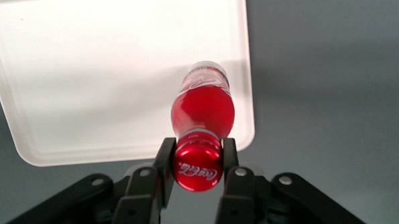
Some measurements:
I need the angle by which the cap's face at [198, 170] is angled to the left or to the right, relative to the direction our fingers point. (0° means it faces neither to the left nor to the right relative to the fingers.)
2 deg right.
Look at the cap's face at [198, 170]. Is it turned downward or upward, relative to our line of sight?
Down.
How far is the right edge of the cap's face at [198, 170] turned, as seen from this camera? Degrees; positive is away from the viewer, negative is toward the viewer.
-1
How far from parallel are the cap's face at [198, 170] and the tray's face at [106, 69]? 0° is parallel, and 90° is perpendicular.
9 deg.
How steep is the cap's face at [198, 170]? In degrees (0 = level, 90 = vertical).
9 deg.
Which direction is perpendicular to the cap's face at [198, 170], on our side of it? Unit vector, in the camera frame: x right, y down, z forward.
(-0.01, 0.27, -0.96)
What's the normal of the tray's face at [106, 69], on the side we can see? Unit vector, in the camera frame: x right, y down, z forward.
(-0.04, 0.42, -0.91)
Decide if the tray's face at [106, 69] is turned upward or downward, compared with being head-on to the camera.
Down.
